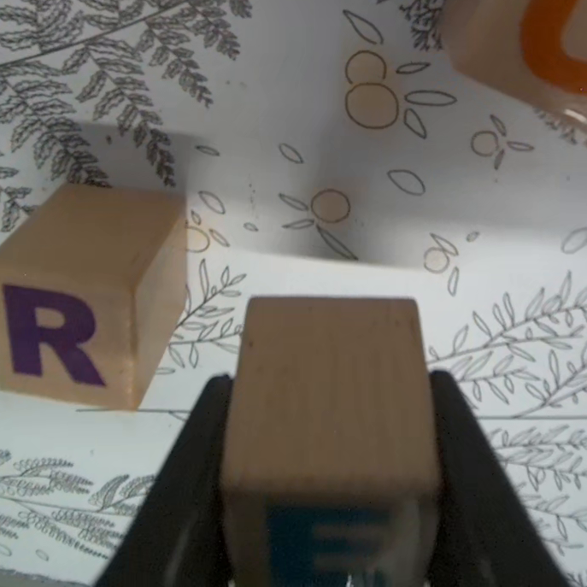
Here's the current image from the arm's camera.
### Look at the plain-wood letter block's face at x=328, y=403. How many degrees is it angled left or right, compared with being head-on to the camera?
2° right

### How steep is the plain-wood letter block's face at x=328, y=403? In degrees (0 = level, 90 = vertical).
75°

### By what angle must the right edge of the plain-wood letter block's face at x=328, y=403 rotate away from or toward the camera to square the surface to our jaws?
turn it 1° toward the camera

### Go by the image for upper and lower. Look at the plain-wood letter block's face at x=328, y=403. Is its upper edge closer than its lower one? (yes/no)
no

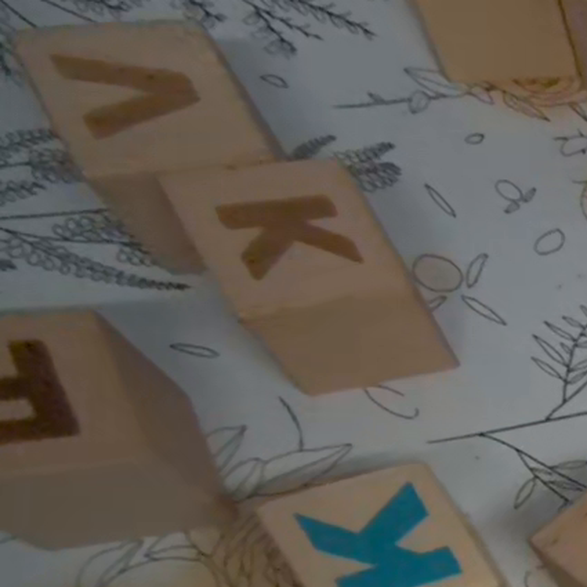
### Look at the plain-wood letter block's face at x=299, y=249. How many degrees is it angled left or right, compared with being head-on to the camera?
17° left

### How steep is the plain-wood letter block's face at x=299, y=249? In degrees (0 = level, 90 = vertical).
1°

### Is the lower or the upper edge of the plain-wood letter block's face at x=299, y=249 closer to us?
lower

